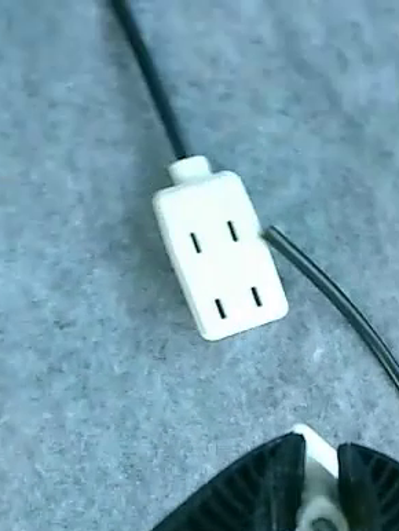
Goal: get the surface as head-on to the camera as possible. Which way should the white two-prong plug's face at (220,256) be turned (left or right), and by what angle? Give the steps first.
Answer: Normal (right, down, forward): [-0.03, -0.01, -1.00]
Result: 0°
